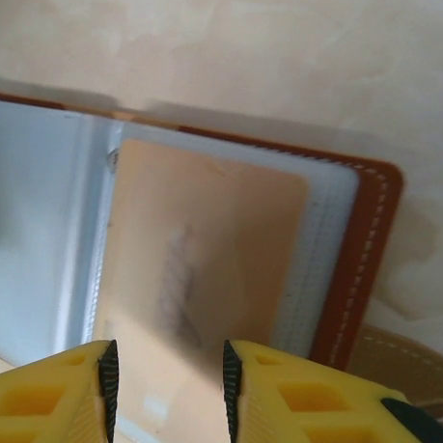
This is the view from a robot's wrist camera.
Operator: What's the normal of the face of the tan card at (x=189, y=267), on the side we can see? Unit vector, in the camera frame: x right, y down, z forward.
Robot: [-0.33, 0.10, -0.94]
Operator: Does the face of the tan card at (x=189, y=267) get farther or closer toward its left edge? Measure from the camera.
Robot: farther
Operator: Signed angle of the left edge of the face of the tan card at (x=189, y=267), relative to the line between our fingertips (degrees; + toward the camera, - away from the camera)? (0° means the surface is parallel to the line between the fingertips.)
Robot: -27
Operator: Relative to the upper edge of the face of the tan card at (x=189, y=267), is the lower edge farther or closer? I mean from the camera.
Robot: farther
